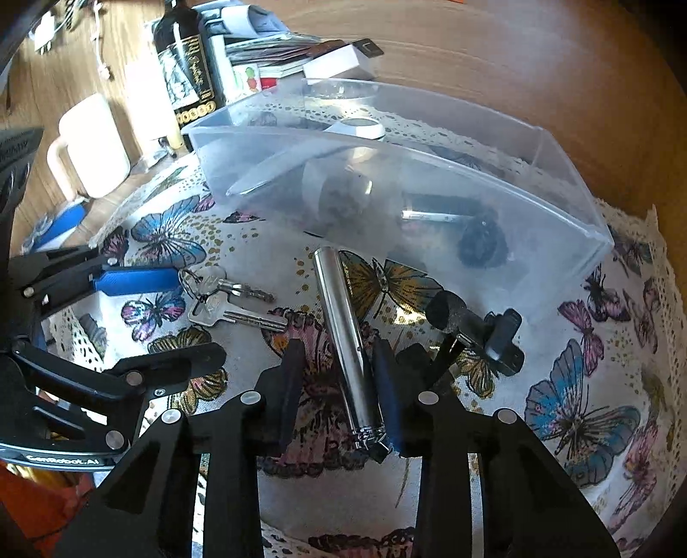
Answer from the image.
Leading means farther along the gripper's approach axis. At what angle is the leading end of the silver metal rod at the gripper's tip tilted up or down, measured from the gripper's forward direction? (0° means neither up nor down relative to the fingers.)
39 degrees up.
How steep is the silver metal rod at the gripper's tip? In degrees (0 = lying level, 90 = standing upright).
0 degrees.
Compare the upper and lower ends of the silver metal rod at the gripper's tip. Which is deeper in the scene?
The upper end.
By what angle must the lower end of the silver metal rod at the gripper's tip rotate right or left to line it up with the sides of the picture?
Turn it 14 degrees left.
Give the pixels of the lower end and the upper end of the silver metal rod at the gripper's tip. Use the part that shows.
371,443 and 323,247
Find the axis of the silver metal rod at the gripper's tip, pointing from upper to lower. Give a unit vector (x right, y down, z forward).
x=0.21, y=0.78, z=-0.58
